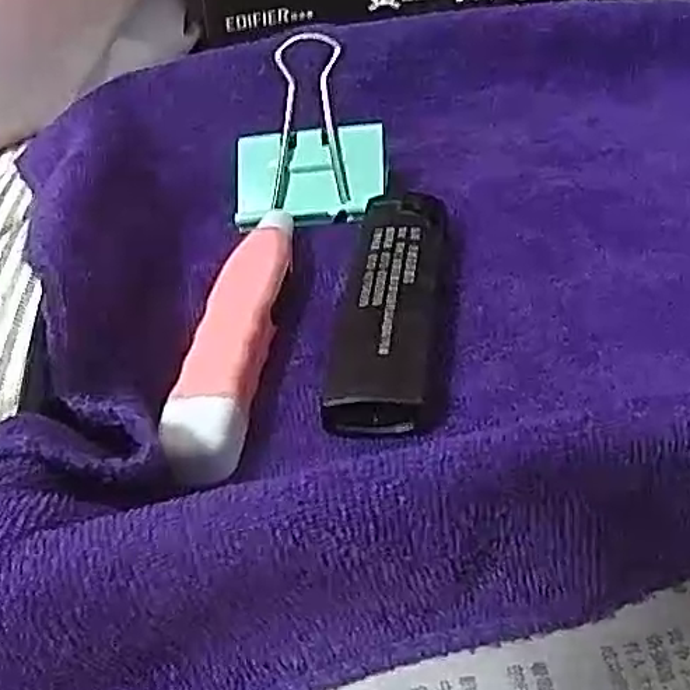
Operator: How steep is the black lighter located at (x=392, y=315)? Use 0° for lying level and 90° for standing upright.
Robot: 2 deg
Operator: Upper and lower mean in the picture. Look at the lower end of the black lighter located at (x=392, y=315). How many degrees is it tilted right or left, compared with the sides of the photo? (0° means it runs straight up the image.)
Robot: left by 7 deg
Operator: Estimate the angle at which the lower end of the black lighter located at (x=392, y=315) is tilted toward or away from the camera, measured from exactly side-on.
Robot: toward by 53 deg
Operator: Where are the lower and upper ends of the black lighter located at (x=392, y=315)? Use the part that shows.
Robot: (x=378, y=440) and (x=410, y=191)
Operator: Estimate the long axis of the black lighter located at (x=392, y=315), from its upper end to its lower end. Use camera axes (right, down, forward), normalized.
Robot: (-0.11, 0.65, -0.76)
